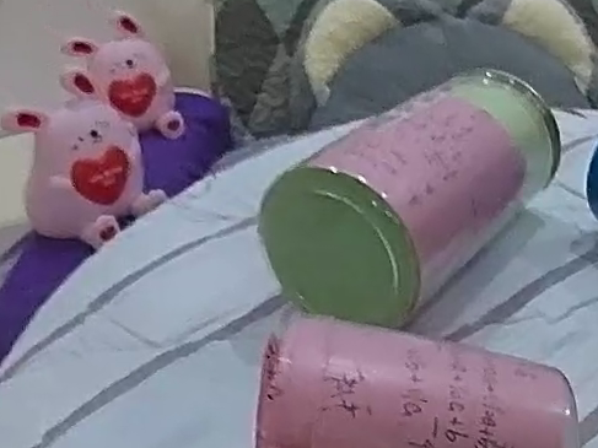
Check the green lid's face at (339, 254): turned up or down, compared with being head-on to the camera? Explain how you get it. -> Normal (right, down, forward): (-0.59, 0.41, -0.69)
Result: Down
